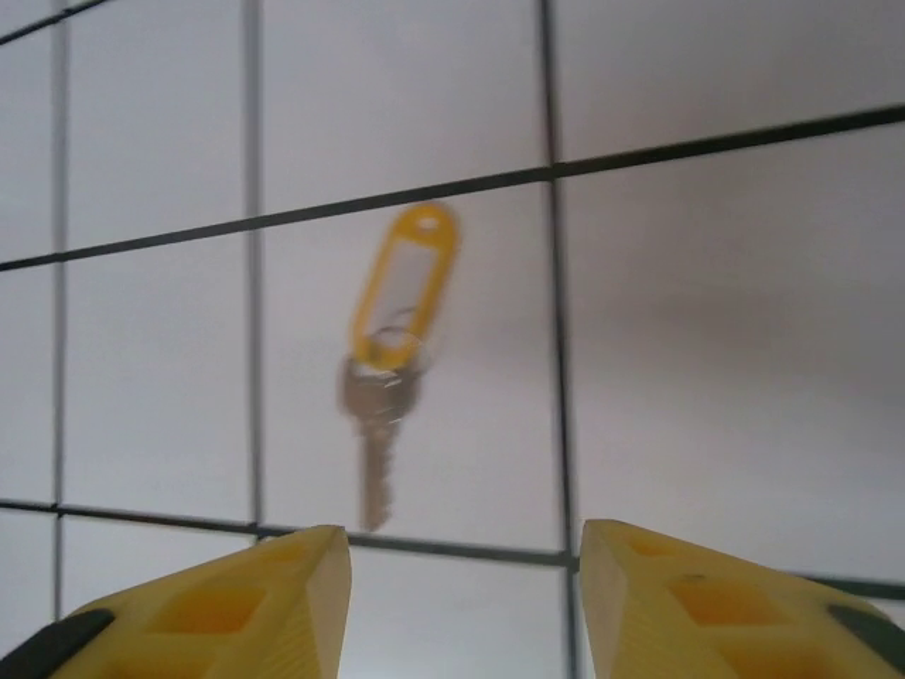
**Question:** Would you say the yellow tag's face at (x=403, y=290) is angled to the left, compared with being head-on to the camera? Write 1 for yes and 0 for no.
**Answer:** 1

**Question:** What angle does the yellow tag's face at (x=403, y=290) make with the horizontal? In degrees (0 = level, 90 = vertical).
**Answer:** 1°

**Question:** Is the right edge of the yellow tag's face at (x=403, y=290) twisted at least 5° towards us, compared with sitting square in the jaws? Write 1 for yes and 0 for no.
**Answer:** 1

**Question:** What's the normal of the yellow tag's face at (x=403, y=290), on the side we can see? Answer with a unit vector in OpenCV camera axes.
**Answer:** (-0.41, -0.05, -0.91)

